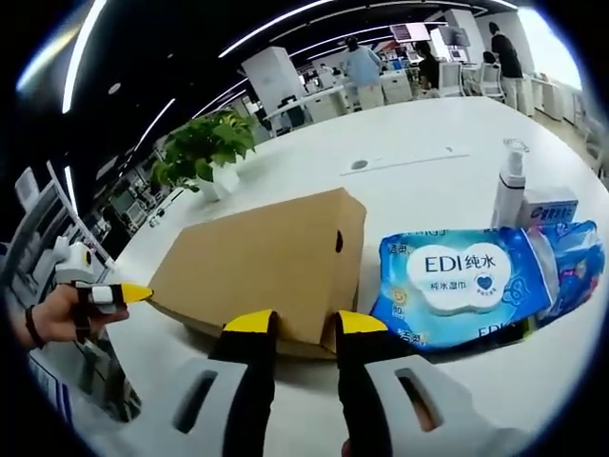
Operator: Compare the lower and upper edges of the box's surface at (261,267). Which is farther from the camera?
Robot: upper
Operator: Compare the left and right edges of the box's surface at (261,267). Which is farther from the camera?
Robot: left
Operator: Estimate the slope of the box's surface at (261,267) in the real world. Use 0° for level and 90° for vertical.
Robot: 7 degrees
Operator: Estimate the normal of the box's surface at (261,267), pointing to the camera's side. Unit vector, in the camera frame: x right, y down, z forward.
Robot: [-0.41, -0.61, -0.67]
